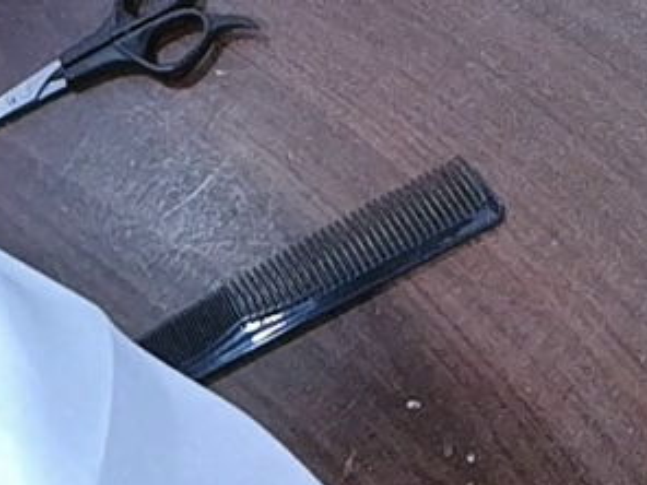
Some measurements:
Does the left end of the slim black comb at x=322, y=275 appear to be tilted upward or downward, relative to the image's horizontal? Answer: downward
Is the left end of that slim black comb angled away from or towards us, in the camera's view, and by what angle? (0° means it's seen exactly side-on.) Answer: towards us by 2 deg
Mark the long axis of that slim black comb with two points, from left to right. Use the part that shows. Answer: x=157, y=372 and x=488, y=180
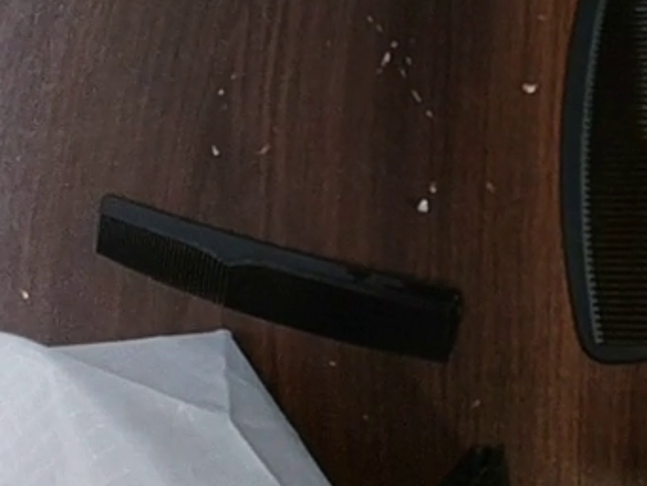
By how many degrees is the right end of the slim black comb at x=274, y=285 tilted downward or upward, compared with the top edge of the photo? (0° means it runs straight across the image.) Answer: downward by 17 deg
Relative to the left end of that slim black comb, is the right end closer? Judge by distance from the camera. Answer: yes
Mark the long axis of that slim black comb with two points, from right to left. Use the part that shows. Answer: x=456, y=335 and x=95, y=222
